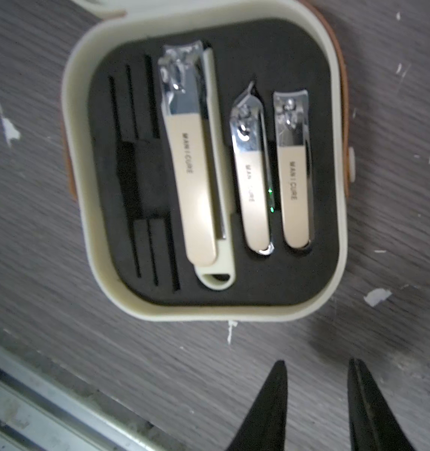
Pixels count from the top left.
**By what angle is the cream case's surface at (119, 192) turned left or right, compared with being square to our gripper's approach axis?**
7° left.

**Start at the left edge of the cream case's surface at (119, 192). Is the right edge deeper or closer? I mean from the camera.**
Closer.

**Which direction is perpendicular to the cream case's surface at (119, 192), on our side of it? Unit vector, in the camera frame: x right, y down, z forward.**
x=-0.51, y=0.15, z=-0.85

